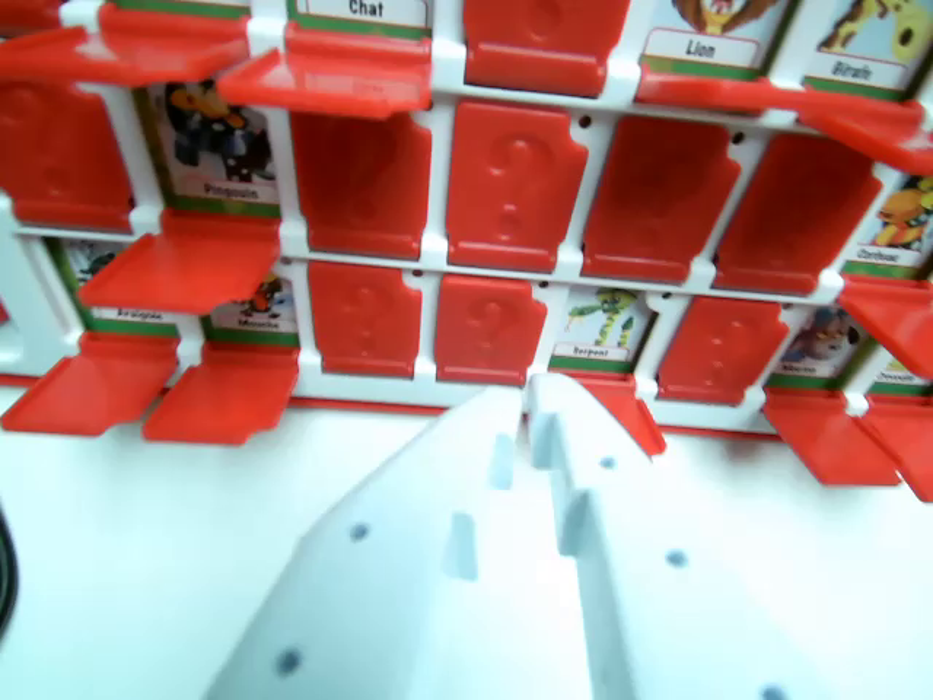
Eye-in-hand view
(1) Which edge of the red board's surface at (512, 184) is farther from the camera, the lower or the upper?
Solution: Lower
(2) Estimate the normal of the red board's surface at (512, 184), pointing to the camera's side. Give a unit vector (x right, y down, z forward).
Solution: x=-0.01, y=0.67, z=-0.74
